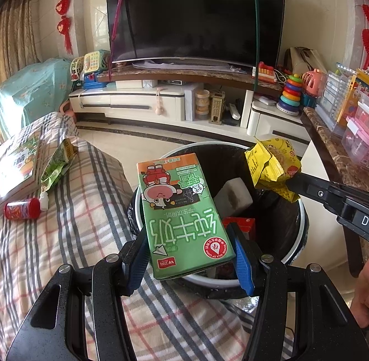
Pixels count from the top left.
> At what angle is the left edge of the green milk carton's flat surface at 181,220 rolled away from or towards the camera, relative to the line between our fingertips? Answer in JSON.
{"direction": "towards", "degrees": 1}
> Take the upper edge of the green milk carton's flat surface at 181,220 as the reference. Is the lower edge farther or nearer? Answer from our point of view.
nearer
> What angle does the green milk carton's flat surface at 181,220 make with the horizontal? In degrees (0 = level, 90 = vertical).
5°
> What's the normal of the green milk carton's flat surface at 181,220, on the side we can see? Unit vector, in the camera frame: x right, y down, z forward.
(0.01, -0.57, -0.82)
